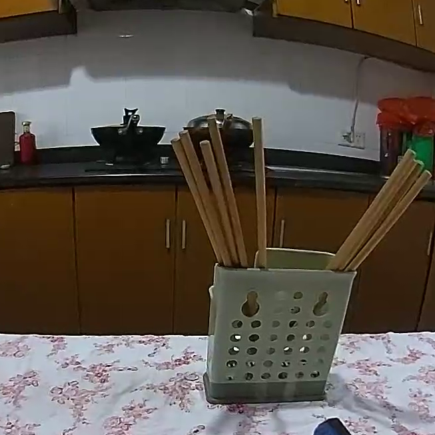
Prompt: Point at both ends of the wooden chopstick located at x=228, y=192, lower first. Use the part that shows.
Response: x=244, y=267 and x=210, y=117

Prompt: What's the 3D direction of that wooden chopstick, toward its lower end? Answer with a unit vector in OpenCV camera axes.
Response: [0.20, 0.87, 0.45]

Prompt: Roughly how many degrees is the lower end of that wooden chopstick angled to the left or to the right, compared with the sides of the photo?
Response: Right by 13 degrees.

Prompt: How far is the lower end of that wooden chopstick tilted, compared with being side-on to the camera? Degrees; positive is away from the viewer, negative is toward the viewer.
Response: 24

